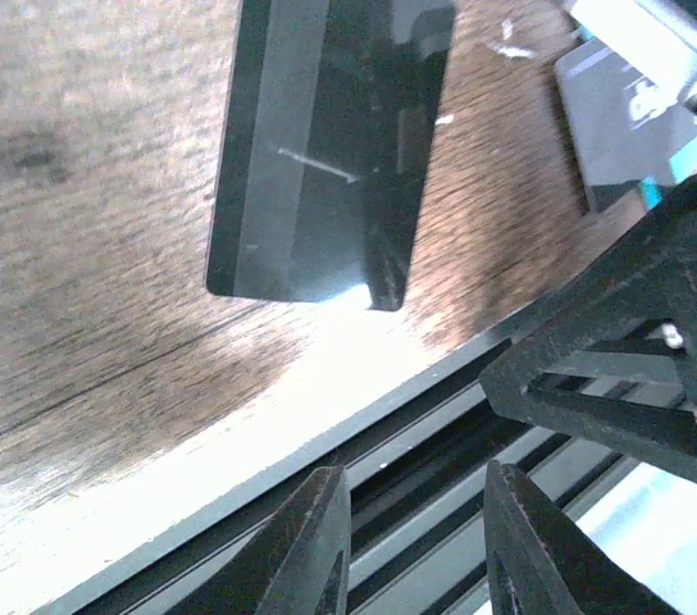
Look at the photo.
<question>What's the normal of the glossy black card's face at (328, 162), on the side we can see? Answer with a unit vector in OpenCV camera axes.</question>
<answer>x=0.41, y=0.21, z=-0.89</answer>
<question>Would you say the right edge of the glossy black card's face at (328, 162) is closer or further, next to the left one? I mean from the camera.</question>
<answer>Further.</answer>
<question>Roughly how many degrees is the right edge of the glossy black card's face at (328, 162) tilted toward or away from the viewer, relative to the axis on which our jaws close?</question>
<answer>32 degrees away.</answer>
